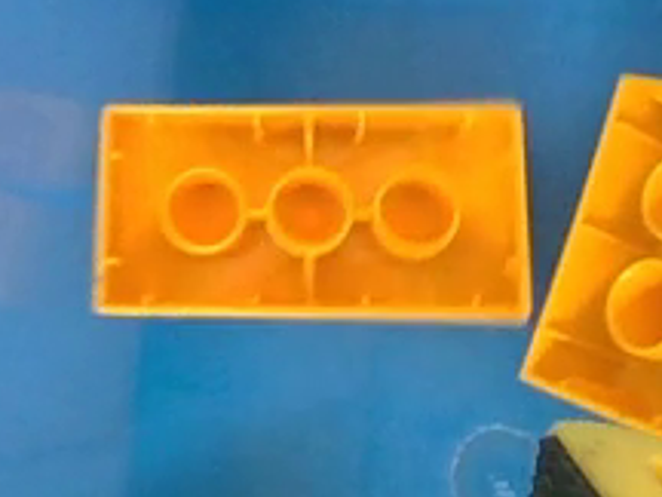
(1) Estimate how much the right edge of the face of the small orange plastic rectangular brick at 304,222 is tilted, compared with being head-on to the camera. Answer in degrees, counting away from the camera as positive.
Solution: -9
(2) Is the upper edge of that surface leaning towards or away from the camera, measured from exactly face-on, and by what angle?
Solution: Away from the camera by 4 deg
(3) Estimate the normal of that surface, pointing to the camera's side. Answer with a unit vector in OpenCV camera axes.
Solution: (-0.13, -0.04, -0.99)
